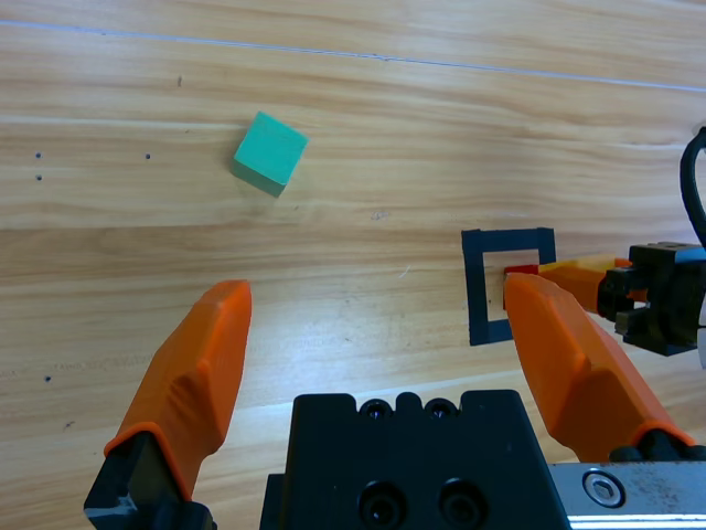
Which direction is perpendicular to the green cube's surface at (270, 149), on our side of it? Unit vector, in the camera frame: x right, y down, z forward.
(0.28, -0.06, -0.96)

